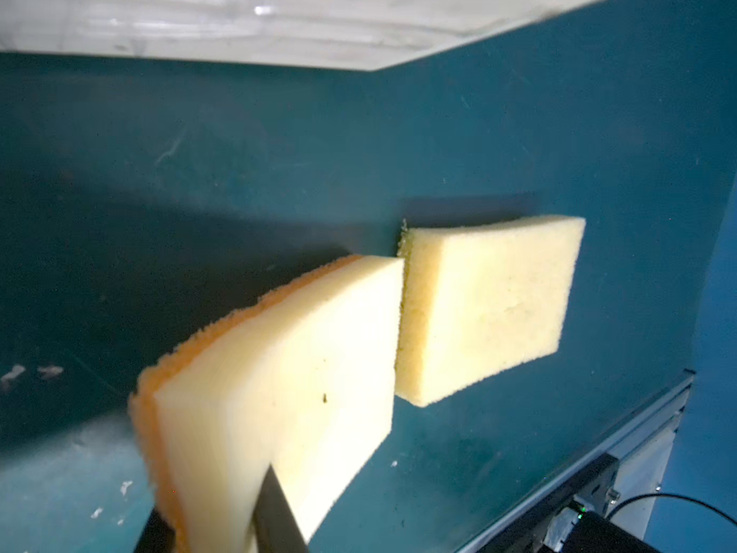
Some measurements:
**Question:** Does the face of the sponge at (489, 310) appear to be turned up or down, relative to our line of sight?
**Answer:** Down.

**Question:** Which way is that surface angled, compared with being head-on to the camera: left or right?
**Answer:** Right.

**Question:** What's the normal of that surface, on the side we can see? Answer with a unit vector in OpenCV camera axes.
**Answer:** [0.73, 0.26, -0.64]

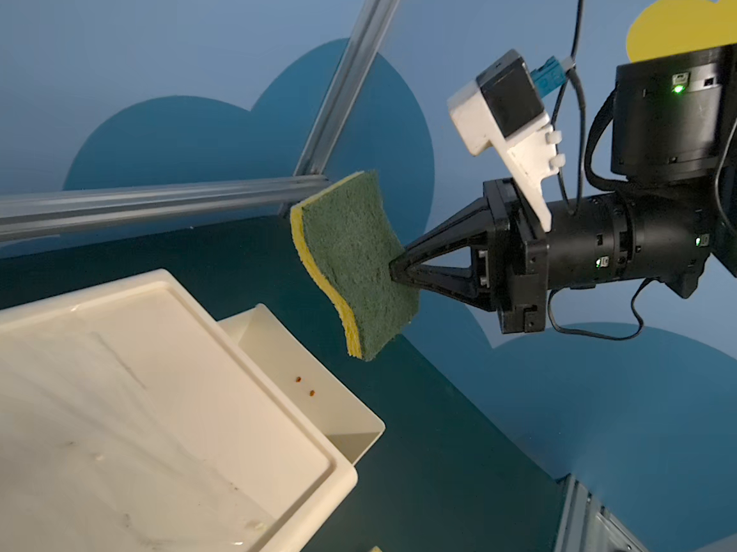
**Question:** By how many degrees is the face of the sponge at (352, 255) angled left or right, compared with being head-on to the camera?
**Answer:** 41 degrees right.

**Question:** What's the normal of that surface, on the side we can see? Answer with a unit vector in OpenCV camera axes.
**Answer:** [0.69, -0.03, -0.73]

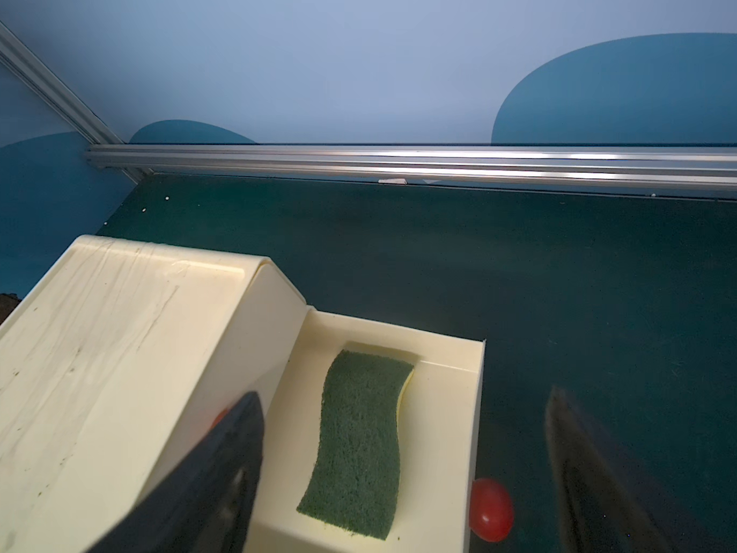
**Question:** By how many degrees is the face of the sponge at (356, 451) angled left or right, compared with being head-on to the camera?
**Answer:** 18 degrees left.

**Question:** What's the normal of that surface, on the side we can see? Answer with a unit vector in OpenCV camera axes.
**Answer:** [-0.28, -0.49, -0.82]

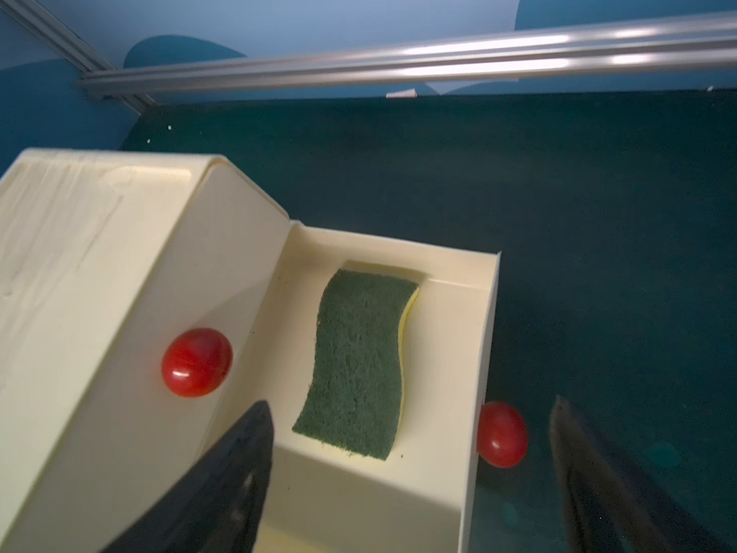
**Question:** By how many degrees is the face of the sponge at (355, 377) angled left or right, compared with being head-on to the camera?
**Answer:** 21 degrees left.

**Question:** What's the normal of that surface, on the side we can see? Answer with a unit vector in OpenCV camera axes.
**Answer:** [-0.33, -0.23, -0.92]

